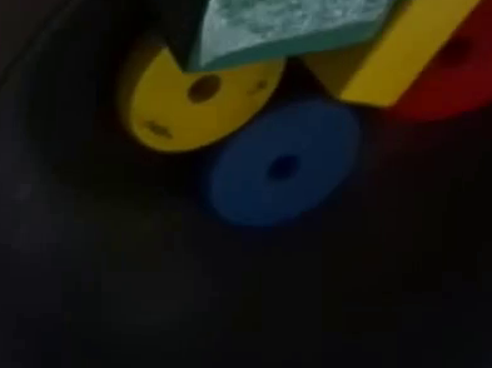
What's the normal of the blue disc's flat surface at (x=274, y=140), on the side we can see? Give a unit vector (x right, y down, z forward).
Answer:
(0.36, 0.62, -0.69)
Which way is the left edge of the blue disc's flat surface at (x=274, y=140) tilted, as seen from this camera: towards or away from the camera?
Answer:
towards
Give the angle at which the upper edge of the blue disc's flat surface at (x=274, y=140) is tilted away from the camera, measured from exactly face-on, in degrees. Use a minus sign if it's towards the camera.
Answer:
-40
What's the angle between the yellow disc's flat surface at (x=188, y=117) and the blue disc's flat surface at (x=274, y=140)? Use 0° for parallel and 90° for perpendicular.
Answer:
9°
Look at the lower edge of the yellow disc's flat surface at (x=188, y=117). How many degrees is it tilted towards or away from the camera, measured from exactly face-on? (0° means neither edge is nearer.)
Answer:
away by 47°
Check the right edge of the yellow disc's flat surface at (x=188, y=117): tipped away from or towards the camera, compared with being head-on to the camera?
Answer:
away
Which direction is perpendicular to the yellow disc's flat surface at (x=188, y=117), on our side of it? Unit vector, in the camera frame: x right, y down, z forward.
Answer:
(0.37, 0.73, -0.58)
